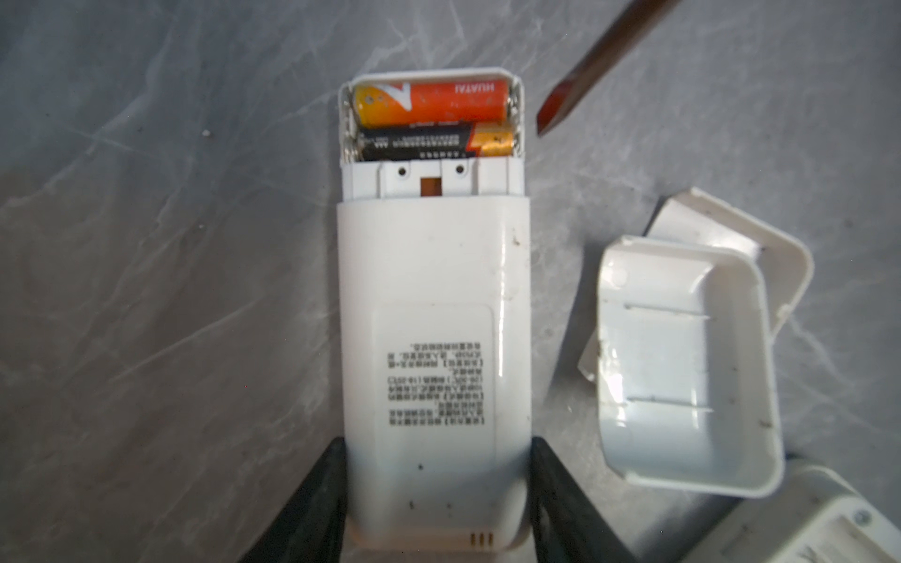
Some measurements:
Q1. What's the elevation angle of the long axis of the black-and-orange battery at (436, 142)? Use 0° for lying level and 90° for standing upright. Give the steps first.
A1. Ends: left (358, 146); right (514, 138)
Axis, right to left (right, down, forward): x=-1.00, y=0.02, z=0.04
Up: x=-0.07, y=0.06, z=-1.00
Result: 2°

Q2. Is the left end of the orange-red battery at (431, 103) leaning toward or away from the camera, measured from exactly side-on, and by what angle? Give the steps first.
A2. Ends: left (354, 104); right (508, 102)
Axis, right to left (right, down, forward): x=-1.00, y=-0.02, z=0.02
Result: Away from the camera by 5°

